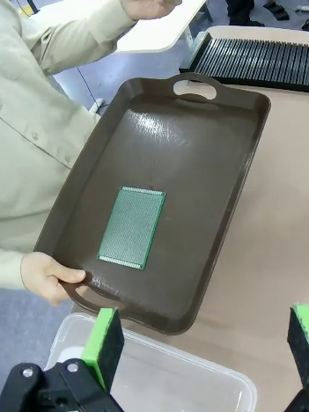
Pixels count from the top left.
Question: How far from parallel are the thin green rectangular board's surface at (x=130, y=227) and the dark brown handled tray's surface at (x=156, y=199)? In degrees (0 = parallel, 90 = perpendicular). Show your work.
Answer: Normal (right, down, forward): x=-0.35, y=-0.39, z=-0.85
Other normal: x=-0.35, y=-0.39, z=-0.85
Result: 0°

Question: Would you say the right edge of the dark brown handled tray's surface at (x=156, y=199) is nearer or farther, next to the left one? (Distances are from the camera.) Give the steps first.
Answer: Normal (right, down, forward): x=-0.35, y=-0.39, z=-0.85
Result: nearer

